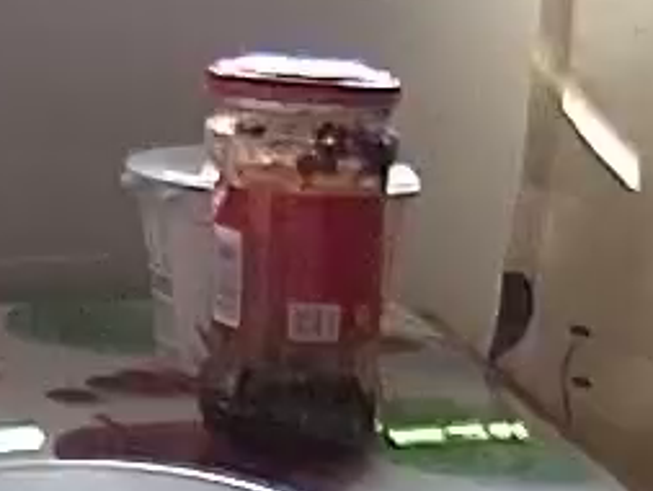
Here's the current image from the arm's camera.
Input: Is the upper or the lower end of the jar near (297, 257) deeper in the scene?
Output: the lower end
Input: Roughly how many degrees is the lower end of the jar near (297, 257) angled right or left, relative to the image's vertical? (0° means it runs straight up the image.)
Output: 3 degrees left
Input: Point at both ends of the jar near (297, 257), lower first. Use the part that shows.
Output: (286, 460) and (304, 55)
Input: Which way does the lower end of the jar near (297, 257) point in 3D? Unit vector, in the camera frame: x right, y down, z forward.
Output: [-0.07, 0.98, 0.19]
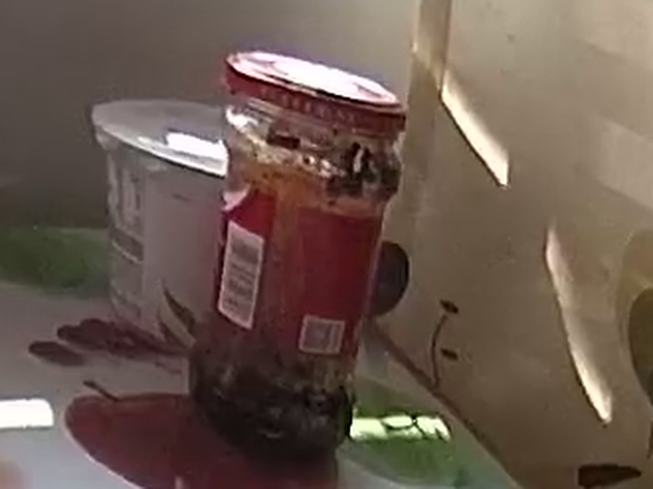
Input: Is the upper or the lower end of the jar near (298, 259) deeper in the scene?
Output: the lower end
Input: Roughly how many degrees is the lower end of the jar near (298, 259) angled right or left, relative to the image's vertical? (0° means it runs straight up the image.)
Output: 7 degrees left
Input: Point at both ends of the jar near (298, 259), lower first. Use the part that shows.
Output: (267, 454) and (314, 62)
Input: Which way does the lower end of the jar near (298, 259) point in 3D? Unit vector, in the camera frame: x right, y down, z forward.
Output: [-0.19, 0.95, 0.26]
